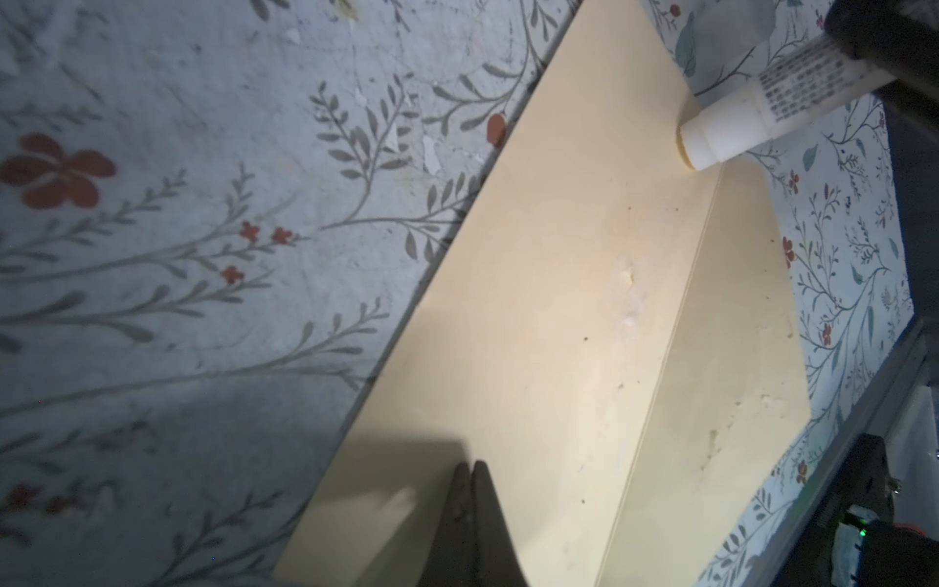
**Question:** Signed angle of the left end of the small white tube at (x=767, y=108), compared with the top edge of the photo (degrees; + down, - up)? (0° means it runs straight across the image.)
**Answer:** 28

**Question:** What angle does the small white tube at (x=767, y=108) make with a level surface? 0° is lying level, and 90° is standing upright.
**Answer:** 75 degrees.

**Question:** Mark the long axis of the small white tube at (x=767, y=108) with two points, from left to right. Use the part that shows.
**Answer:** (x=685, y=153) and (x=883, y=45)

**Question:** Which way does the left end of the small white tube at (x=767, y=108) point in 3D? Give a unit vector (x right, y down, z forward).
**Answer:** [-0.58, 0.24, 0.78]

